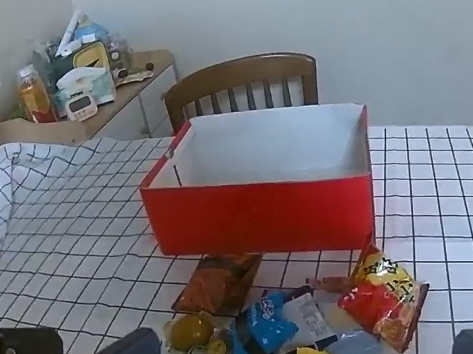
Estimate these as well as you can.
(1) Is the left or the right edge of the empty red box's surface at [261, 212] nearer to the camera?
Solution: the right edge
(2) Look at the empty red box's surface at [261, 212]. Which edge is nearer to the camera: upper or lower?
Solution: the upper edge
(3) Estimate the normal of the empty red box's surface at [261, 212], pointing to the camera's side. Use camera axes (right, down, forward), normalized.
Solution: x=-0.20, y=0.58, z=-0.79
